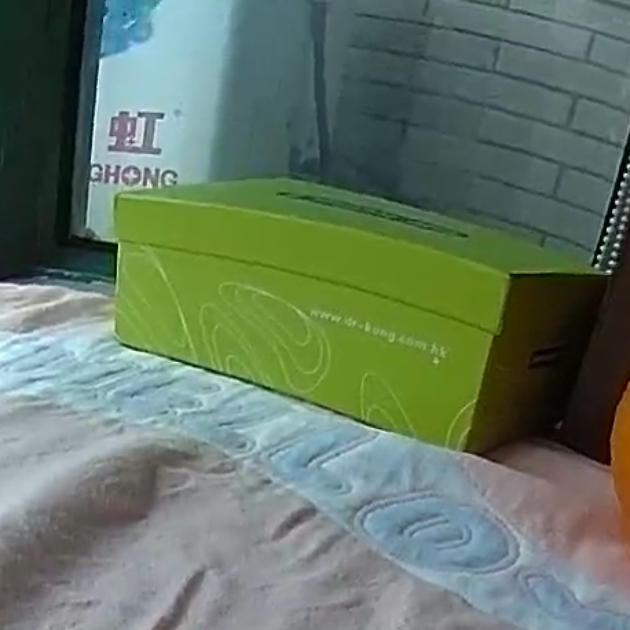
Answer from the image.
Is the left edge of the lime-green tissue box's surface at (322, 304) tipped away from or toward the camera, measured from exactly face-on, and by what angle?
Away by 34 deg.
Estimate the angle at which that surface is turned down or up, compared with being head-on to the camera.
Down by 6 deg.
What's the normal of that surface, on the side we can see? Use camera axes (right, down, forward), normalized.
x=-0.57, y=0.10, z=-0.82
